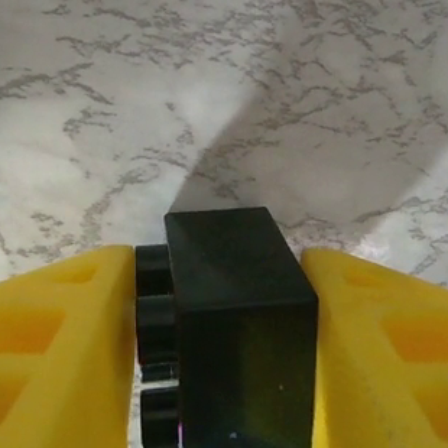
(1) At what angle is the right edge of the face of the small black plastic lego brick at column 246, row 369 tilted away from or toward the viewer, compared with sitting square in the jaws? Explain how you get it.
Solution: Normal (right, down, forward): [0.10, 0.43, -0.90]
Line between the fingertips: [1.00, 0.01, 0.00]
Result: away by 6°
